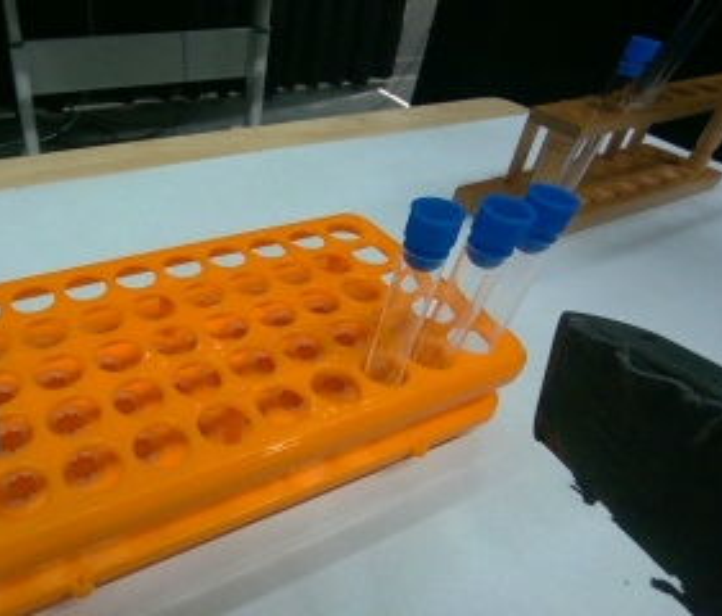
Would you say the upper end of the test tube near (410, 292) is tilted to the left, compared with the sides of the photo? no
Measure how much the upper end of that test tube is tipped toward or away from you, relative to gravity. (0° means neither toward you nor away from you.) 3° toward
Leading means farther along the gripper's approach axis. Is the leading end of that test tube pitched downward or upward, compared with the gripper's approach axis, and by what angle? 66° down
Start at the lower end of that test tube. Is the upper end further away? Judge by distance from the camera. no
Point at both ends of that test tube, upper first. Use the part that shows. (442, 198) and (380, 382)
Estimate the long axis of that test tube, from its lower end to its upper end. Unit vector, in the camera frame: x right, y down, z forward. (0.19, -0.75, -0.63)
